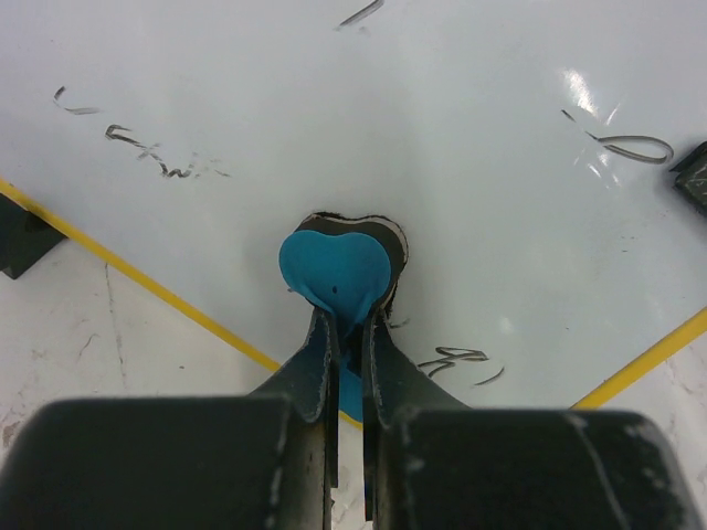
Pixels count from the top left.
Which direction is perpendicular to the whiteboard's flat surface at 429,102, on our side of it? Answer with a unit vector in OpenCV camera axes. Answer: x=-0.25, y=0.29, z=-0.92
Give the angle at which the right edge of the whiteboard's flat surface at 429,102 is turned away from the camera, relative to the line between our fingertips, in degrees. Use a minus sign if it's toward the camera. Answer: -14
